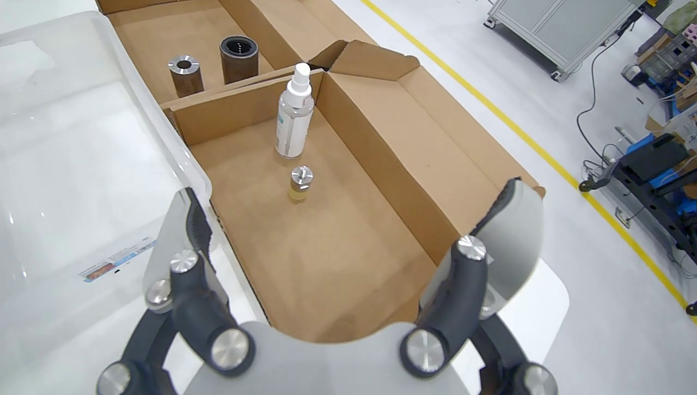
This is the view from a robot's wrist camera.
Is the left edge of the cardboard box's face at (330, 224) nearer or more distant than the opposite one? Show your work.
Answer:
Normal (right, down, forward): (0.27, -0.41, -0.87)
Result: nearer
